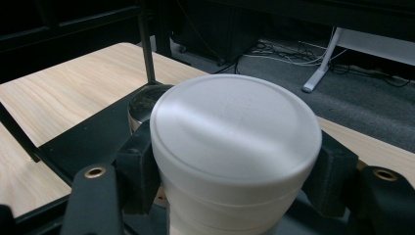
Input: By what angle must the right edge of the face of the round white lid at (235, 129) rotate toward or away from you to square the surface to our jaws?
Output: turn it toward me by 1°
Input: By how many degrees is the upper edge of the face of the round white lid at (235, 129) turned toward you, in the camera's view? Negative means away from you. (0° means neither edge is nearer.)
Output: -45
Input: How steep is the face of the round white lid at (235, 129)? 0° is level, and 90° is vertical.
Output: 3°
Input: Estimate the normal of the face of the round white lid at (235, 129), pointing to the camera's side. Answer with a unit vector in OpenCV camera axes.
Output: [0.03, -0.74, -0.67]
